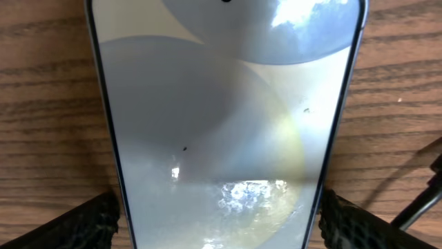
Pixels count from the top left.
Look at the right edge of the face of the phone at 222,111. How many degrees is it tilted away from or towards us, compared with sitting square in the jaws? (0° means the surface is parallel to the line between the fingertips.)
away from us by 1°
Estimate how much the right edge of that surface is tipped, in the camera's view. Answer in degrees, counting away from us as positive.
1
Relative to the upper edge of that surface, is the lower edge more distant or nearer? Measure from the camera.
more distant
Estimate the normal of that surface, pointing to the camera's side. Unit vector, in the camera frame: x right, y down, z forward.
x=0.01, y=0.40, z=-0.92
